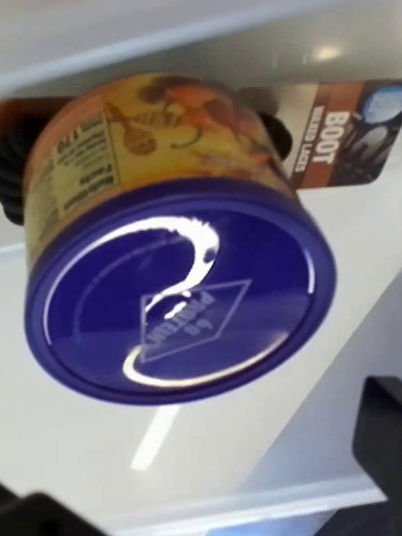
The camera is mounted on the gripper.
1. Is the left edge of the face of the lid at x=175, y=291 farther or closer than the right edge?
Closer
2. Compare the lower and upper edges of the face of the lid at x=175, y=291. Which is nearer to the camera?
The upper edge
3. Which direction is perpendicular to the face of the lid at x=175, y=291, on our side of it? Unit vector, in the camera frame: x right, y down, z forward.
(0.22, 0.61, -0.76)
